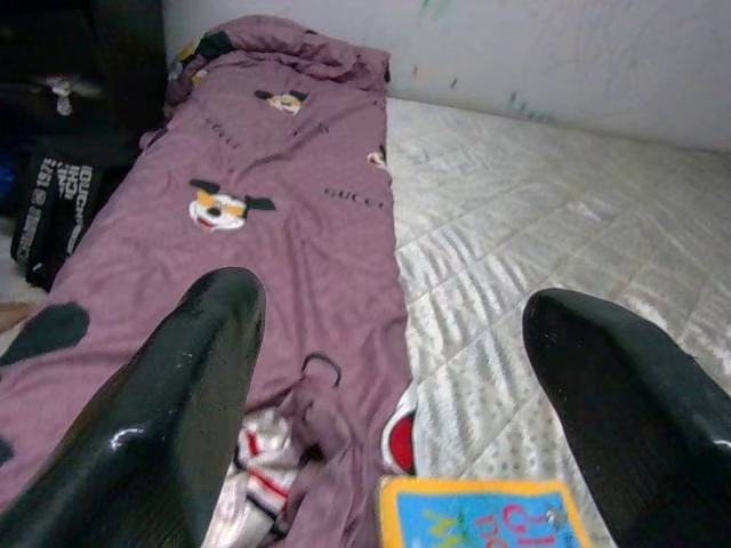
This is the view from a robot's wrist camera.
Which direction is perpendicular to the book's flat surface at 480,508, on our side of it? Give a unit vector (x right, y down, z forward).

(0.22, -0.76, -0.62)

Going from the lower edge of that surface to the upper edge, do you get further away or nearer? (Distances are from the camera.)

further away

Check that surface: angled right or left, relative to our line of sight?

right

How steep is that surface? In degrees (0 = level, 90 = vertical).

0 deg

